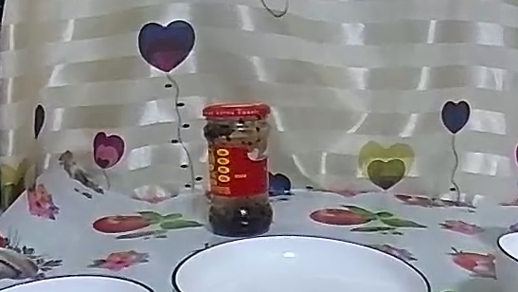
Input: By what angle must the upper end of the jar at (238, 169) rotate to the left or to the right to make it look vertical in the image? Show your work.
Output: Ends: upper (237, 103); lower (240, 235)
Result: turn it 1 degree right
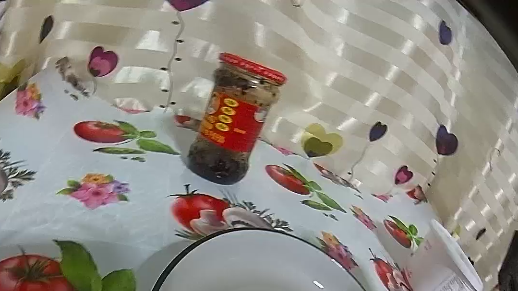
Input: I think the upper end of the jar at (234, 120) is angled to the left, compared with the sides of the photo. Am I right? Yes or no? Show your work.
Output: Ends: upper (257, 62); lower (210, 180)
Result: no
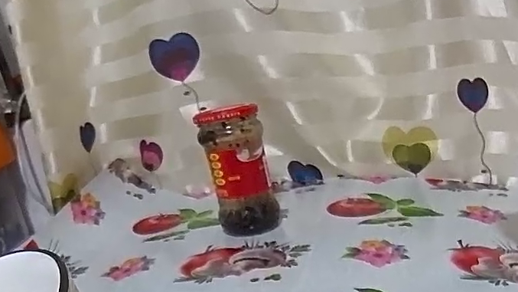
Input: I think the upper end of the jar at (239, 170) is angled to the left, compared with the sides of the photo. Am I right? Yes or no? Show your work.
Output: Ends: upper (222, 106); lower (254, 234)
Result: yes
